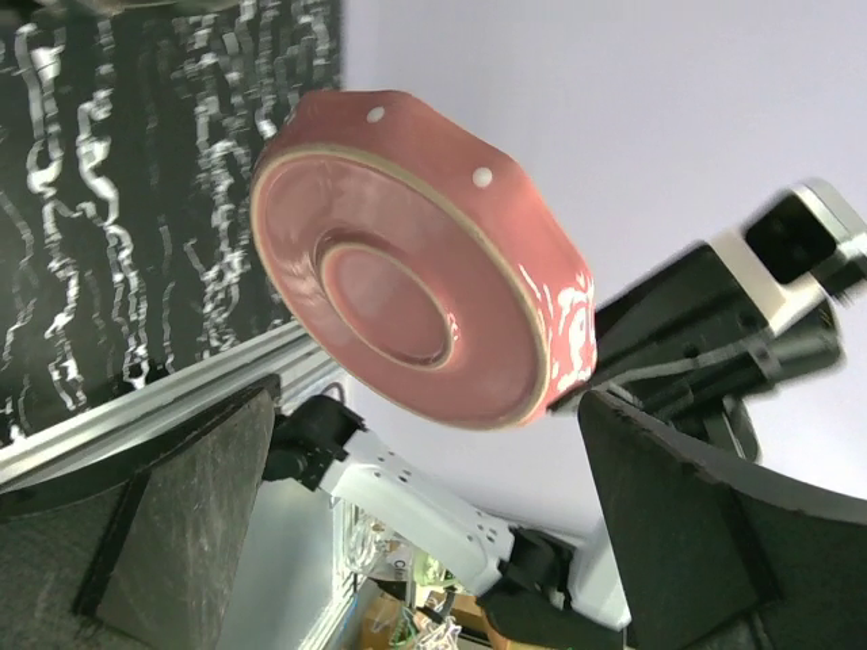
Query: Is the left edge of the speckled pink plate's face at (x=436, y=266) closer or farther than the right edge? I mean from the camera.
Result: Farther.
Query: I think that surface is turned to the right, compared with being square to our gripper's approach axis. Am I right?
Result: Nope.
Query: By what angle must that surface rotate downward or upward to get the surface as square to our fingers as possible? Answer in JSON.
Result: {"turn": "none", "degrees": 0}
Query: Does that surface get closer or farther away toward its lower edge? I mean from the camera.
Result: Farther away.
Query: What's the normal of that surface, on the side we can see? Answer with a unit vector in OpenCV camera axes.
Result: x=-0.53, y=0.64, z=-0.56
